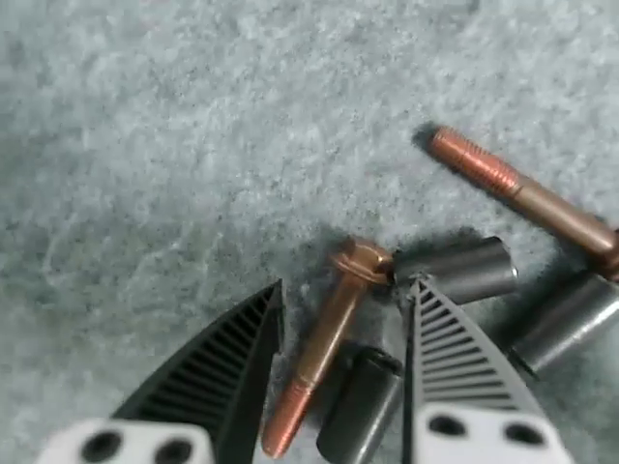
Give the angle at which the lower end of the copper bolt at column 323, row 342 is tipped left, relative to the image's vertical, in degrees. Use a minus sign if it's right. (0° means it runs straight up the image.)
26

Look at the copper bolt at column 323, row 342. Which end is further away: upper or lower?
Lower.

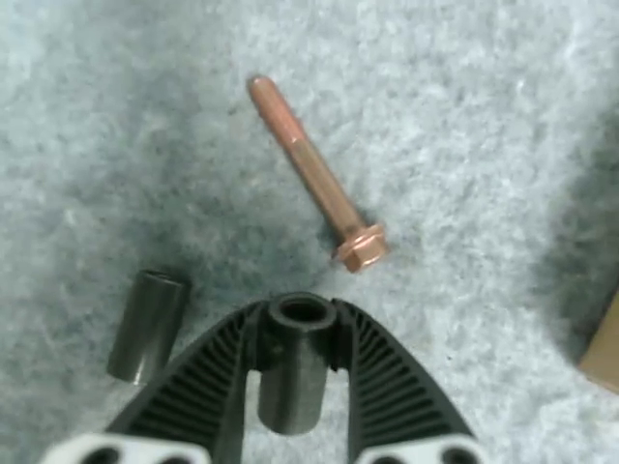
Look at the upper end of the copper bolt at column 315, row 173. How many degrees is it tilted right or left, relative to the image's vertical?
32 deg left.

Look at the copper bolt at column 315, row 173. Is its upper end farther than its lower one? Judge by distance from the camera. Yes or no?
Yes.

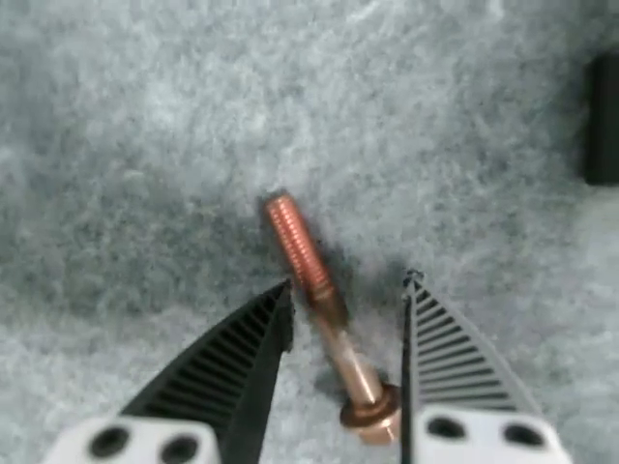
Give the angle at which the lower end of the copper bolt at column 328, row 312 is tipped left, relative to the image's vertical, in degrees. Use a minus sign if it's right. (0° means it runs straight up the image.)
-24

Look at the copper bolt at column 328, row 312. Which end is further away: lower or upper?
Lower.

